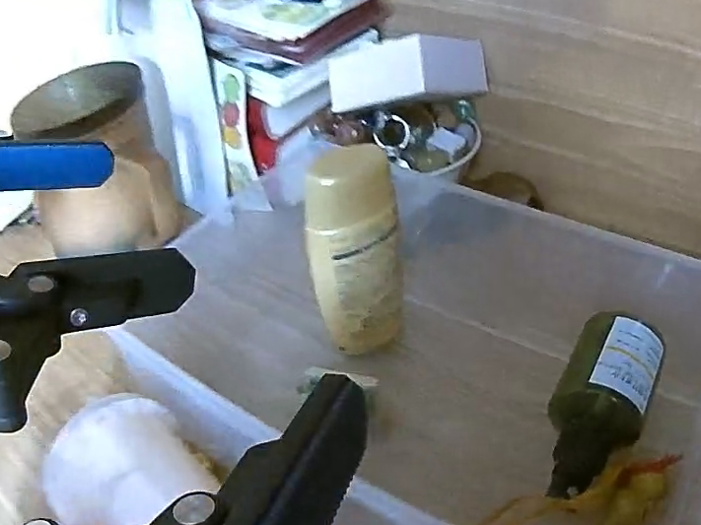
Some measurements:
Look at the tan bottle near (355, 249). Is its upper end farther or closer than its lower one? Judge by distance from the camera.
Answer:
Closer
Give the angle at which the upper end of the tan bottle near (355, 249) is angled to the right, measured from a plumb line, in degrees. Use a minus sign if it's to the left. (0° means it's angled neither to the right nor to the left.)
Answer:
-1
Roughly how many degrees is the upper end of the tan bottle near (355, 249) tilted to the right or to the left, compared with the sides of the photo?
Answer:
Left by 8°
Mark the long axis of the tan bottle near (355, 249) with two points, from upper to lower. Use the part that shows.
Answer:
(342, 144) and (371, 354)
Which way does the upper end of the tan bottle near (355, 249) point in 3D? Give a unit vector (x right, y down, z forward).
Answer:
(-0.12, -0.81, -0.57)
